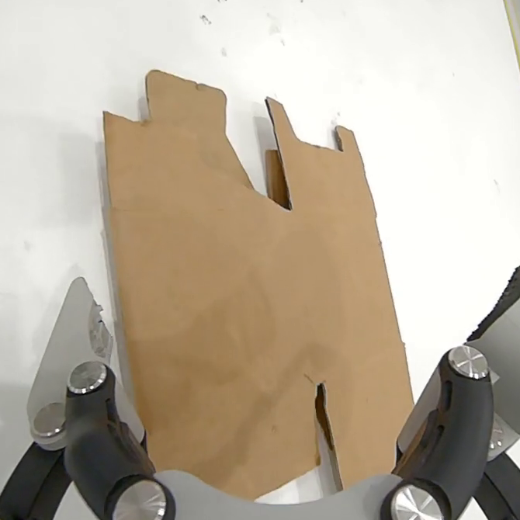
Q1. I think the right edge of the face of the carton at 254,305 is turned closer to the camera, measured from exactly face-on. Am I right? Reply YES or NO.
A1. NO

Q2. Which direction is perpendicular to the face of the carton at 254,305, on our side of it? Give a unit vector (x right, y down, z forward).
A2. x=0.55, y=-0.15, z=-0.82

